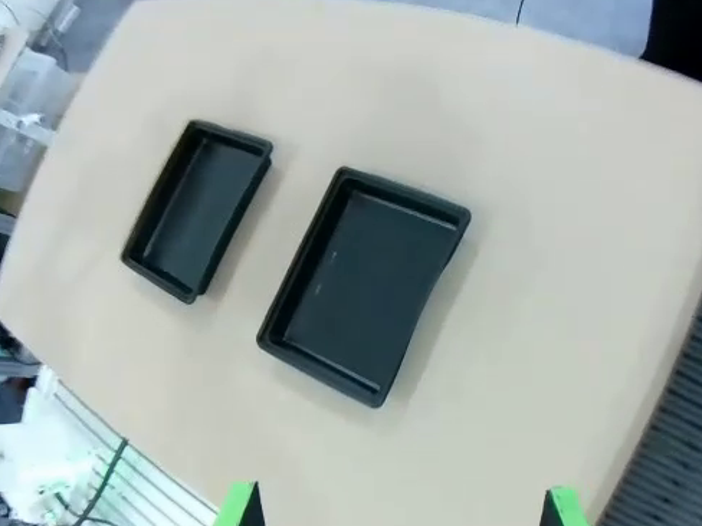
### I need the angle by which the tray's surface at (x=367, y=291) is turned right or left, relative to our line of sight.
Left by 20°

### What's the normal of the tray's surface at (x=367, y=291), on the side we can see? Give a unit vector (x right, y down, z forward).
[-0.37, -0.25, -0.89]

